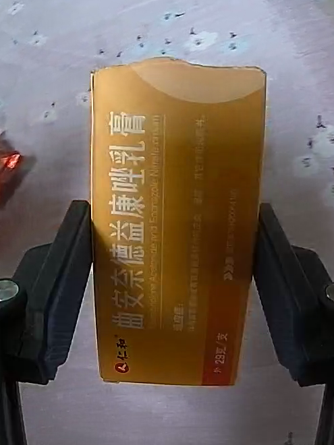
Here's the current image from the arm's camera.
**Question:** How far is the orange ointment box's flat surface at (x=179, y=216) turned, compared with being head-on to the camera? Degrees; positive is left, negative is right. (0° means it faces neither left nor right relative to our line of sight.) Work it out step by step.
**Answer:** Normal (right, down, forward): x=-0.12, y=0.38, z=-0.92
Result: 5

